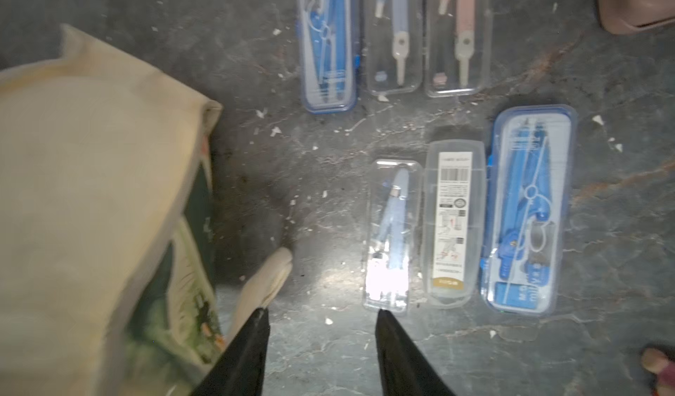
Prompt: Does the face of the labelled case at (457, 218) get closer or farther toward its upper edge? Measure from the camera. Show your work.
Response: Normal (right, down, forward): [-0.29, 0.09, -0.95]
Result: Closer.

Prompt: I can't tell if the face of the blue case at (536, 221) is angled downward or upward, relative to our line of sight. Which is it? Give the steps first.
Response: Normal (right, down, forward): [-0.21, 0.14, -0.97]
Result: Down.

